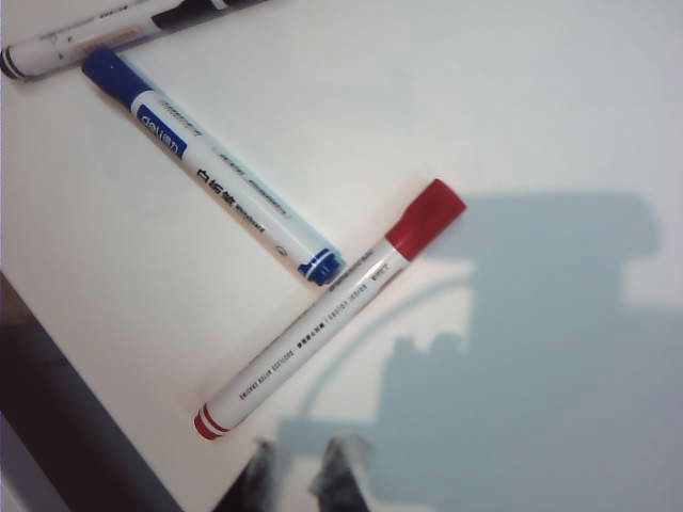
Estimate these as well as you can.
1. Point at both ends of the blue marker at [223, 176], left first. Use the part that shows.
[88, 56] and [335, 275]
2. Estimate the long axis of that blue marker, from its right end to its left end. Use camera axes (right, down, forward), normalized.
x=-0.74, y=-0.65, z=0.15
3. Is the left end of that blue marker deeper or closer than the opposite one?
Deeper
